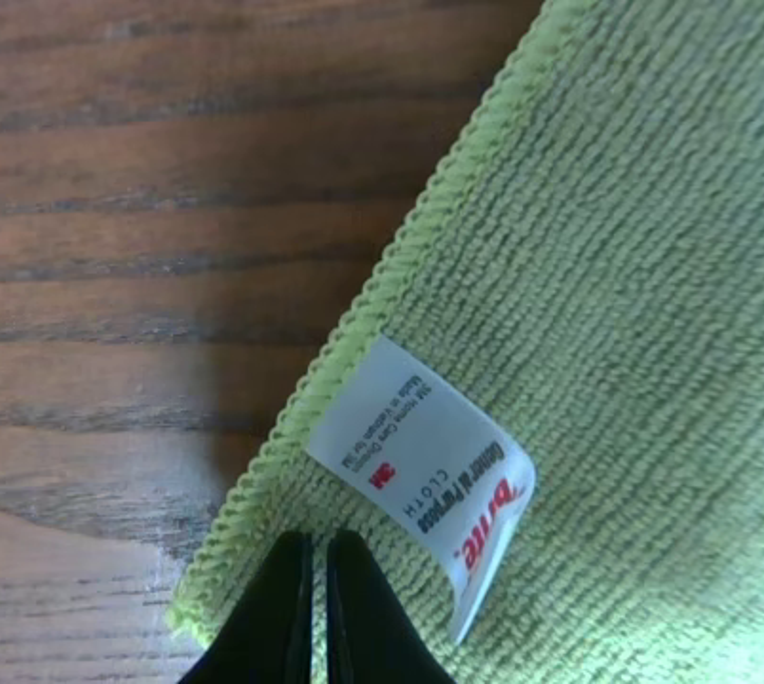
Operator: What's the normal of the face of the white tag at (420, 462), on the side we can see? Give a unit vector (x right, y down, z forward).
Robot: [-0.05, 0.08, -1.00]
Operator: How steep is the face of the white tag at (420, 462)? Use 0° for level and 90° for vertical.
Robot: 5°
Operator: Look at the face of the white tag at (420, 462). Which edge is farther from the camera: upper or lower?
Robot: Lower
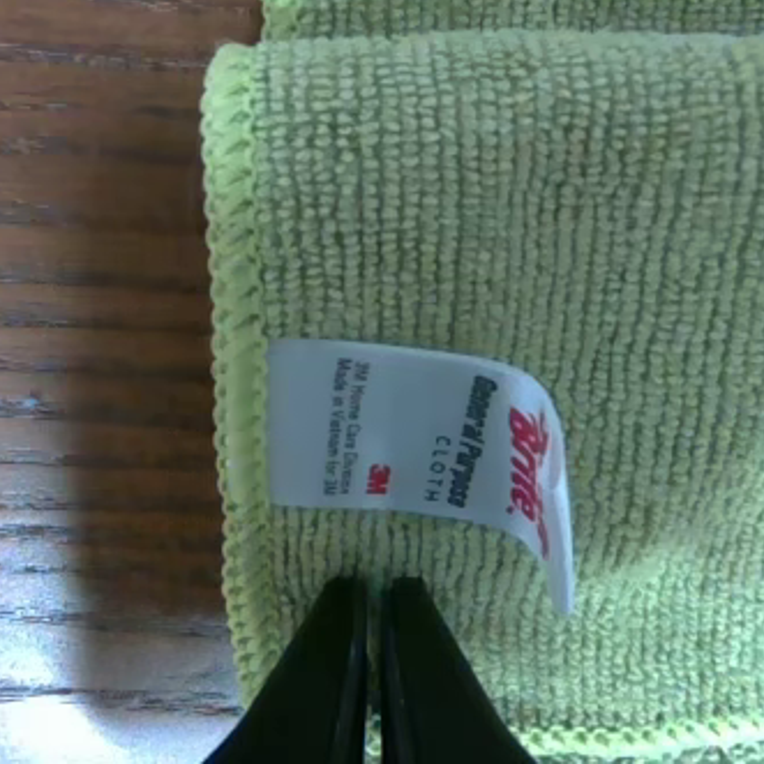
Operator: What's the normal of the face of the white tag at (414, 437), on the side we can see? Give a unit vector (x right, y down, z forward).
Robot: [0.00, 0.32, -0.95]
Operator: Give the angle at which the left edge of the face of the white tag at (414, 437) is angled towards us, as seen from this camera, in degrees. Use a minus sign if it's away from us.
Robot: 3
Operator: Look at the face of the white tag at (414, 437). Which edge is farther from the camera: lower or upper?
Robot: Lower
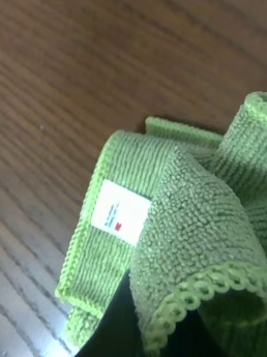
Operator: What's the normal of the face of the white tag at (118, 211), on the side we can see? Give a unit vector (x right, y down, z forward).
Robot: [-0.40, 0.03, -0.92]
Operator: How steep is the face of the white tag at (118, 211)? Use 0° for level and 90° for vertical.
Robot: 9°
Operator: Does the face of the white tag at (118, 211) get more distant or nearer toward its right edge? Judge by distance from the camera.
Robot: Nearer
